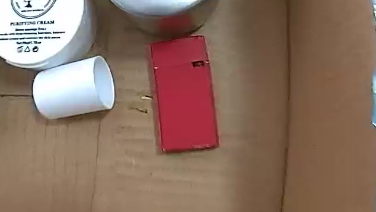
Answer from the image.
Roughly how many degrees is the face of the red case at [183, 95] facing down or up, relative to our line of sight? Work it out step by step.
Normal (right, down, forward): x=-0.03, y=-0.10, z=-0.99
Result: up by 7 deg
